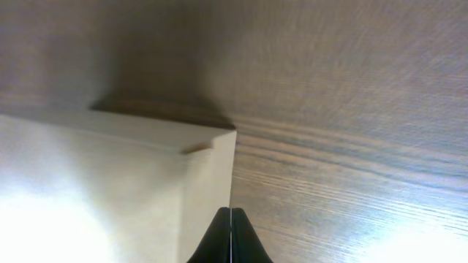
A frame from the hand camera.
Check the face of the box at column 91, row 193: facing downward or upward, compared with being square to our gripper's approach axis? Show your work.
Normal (right, down, forward): x=-0.31, y=0.08, z=-0.95
Fingers: x=0.00, y=-0.42, z=0.91
Result: Up.
